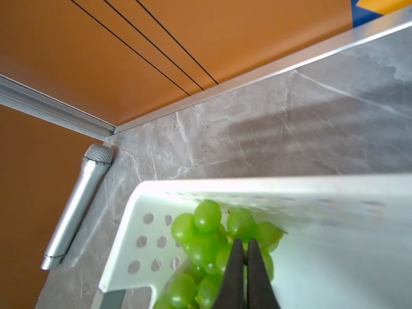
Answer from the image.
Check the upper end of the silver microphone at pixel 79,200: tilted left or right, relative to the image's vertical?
Right.
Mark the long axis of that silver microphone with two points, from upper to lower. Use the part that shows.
104,145 and 48,269
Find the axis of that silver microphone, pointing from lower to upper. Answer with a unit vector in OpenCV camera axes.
x=0.37, y=-0.93, z=0.00
